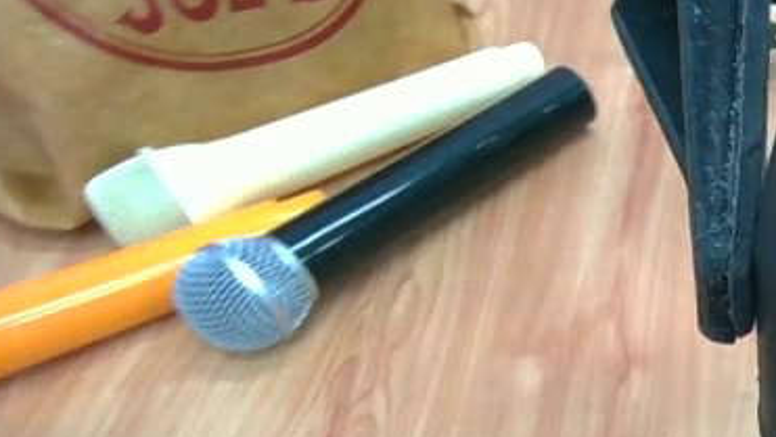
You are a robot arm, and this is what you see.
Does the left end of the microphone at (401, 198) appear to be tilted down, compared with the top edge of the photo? Yes.
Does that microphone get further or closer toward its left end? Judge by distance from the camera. Closer.
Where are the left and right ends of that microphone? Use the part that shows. (193, 329) and (585, 84)
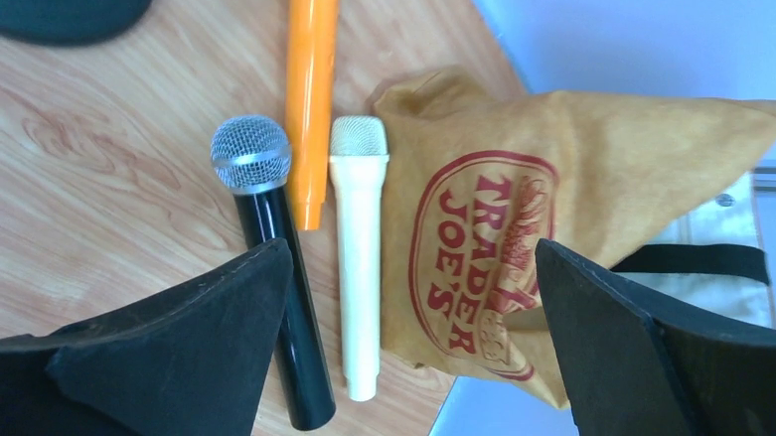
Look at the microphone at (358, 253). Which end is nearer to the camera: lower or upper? The upper end.
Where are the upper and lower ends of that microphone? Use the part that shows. (357, 116) and (361, 401)
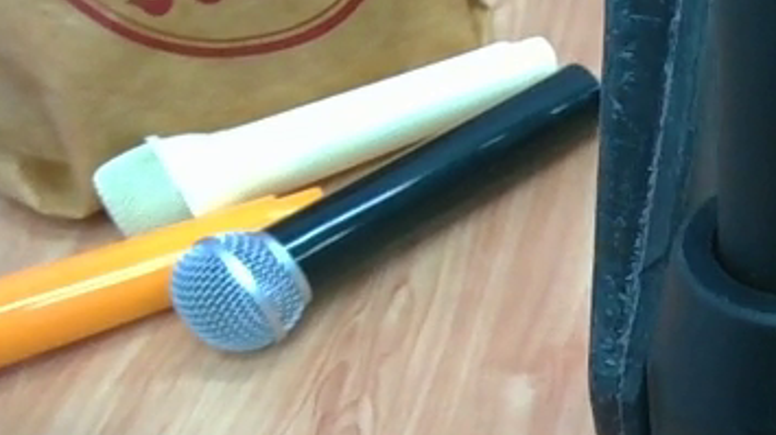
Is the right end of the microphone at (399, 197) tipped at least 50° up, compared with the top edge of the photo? No.
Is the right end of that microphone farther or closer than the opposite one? Farther.
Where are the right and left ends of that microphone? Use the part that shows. (594, 76) and (190, 328)
